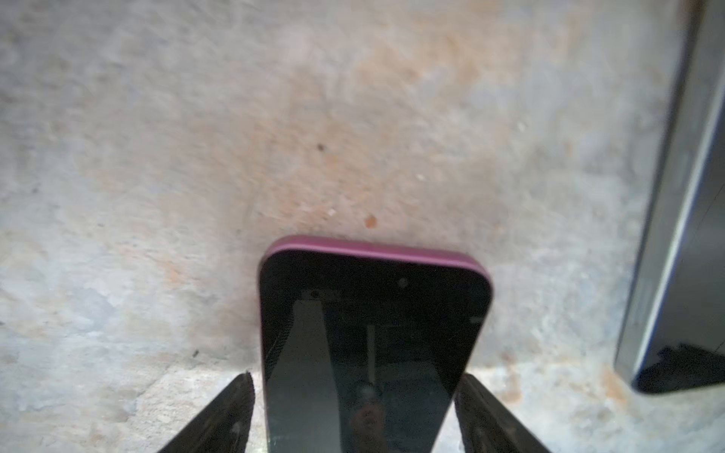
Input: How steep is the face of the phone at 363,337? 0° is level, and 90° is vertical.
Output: 1°
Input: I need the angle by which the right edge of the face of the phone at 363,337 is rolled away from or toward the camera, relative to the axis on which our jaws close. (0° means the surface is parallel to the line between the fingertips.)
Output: 0°
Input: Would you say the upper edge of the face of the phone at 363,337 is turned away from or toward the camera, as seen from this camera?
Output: Toward the camera
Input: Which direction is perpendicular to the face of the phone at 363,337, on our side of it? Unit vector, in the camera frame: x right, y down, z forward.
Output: x=0.05, y=0.37, z=-0.93
